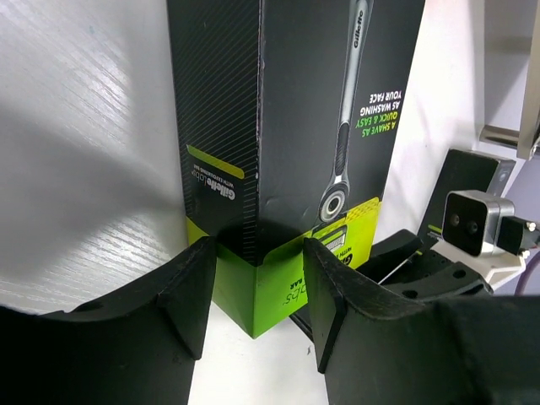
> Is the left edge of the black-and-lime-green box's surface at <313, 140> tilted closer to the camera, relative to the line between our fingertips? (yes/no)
Yes
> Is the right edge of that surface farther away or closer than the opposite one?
Farther away
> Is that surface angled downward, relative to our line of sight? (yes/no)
Yes
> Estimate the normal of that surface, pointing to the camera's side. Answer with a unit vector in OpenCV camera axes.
x=0.67, y=0.34, z=-0.66
